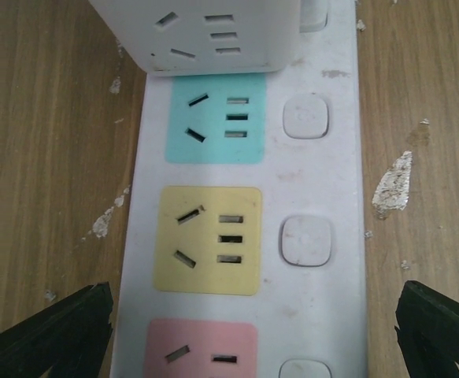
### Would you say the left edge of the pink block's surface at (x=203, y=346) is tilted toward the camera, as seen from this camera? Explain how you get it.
Normal (right, down, forward): [-0.16, -0.23, -0.96]
Result: No.

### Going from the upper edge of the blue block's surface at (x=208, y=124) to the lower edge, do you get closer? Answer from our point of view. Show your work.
Normal (right, down, forward): [-0.15, -0.22, -0.96]
Result: Yes.

